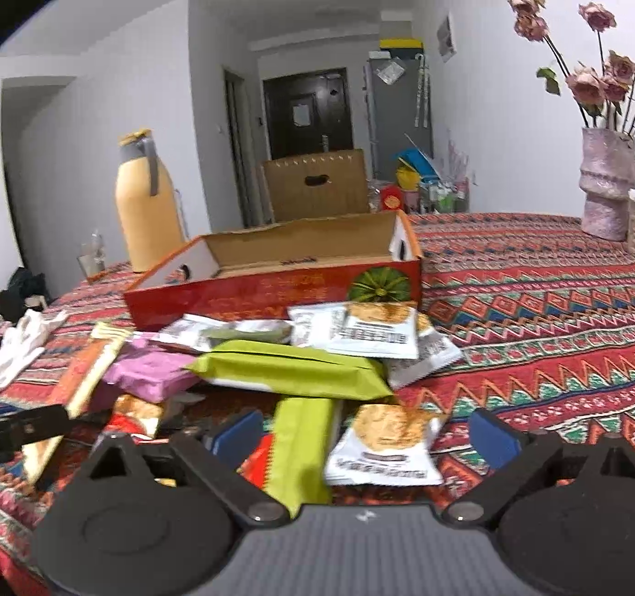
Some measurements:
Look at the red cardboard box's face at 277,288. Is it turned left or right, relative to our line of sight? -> Left.
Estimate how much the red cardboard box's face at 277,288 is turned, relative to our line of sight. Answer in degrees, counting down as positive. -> 25
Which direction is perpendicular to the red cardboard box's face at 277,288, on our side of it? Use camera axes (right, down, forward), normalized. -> x=-0.14, y=0.44, z=-0.89
